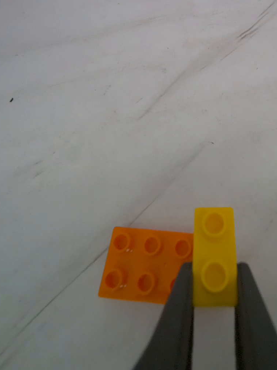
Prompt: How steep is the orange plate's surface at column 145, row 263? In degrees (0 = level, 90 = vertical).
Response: 6 deg

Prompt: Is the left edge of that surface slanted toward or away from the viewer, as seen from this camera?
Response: Away

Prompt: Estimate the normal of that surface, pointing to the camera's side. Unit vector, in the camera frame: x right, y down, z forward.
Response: (-0.31, -0.22, -0.92)

